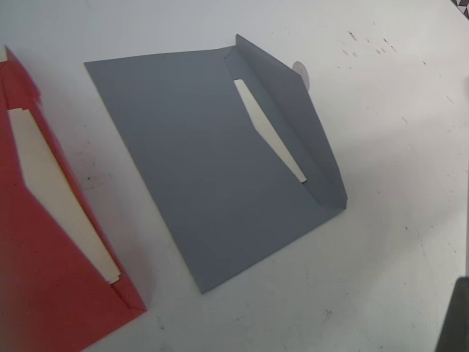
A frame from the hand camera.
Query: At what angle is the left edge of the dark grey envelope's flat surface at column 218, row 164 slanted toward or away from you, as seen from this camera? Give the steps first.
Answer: Normal (right, down, forward): [-0.03, -0.51, -0.86]
Result: Away from me by 4 degrees.
